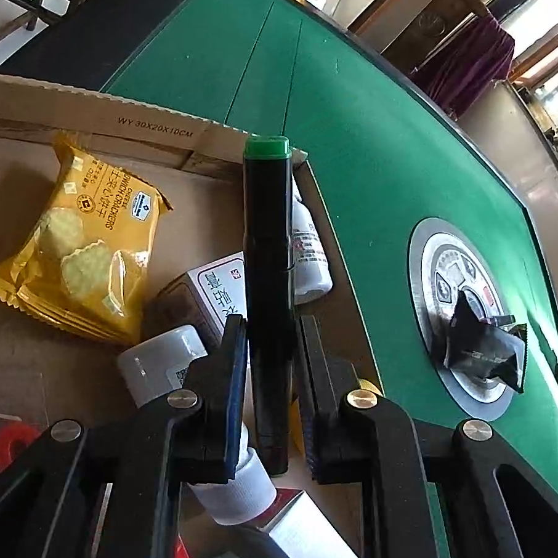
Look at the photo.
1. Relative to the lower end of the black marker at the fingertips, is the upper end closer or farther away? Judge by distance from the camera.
Closer
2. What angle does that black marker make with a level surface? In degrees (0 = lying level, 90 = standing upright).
38 degrees
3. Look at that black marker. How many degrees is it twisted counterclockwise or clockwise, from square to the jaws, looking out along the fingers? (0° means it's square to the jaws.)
CCW by 3 degrees
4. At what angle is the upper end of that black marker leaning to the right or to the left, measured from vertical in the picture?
Left by 2 degrees
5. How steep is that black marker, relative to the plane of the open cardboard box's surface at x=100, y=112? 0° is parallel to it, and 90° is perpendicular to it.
44 degrees
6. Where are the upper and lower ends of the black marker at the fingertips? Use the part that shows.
x=265, y=135 and x=276, y=476
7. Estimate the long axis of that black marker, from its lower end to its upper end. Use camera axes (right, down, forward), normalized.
[-0.02, -0.93, -0.38]
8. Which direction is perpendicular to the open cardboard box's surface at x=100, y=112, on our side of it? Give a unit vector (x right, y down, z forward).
[0.31, 0.88, -0.35]
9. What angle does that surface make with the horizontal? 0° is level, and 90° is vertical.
85 degrees
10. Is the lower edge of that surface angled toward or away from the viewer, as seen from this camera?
Away
